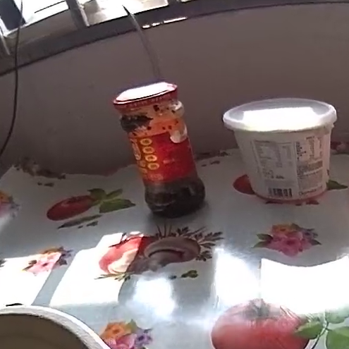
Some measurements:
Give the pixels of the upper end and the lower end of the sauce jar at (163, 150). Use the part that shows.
(146, 84) and (179, 216)
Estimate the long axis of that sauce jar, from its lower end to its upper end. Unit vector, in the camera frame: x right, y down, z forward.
(-0.19, -0.91, -0.35)
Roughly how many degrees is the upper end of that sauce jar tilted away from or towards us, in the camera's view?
Towards by 18°.
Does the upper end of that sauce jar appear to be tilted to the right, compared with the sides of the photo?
No.
